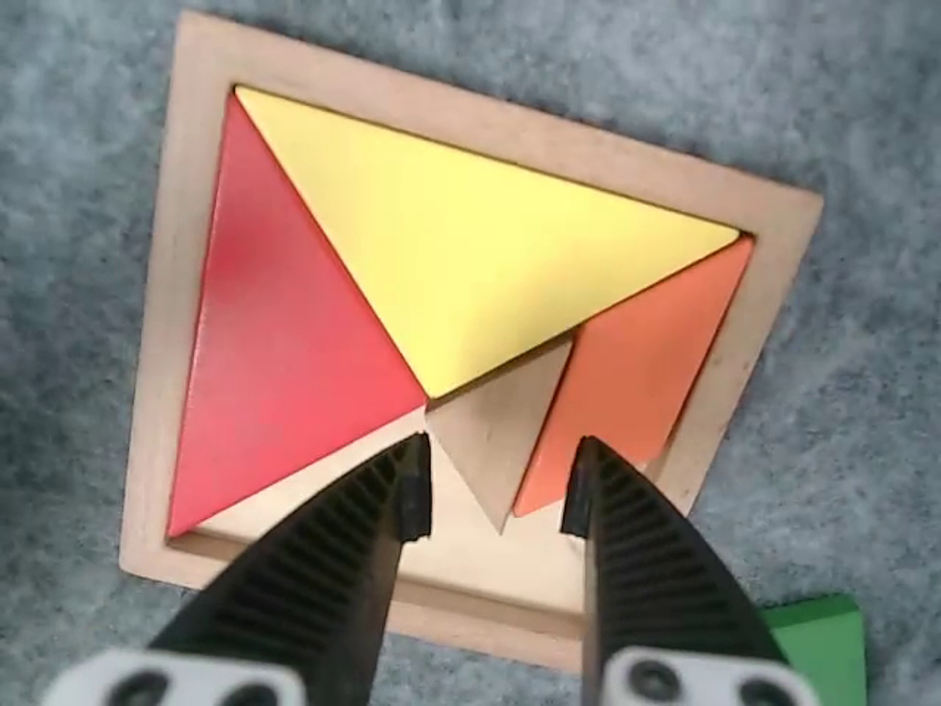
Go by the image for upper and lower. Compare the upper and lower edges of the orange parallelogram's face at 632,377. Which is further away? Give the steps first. Normal (right, down, forward): [0.00, 0.35, -0.94]
Result: the lower edge
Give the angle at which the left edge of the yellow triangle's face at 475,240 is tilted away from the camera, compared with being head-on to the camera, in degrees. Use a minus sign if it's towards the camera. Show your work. Normal (right, down, forward): [0.00, 0.35, -0.94]
Result: 0
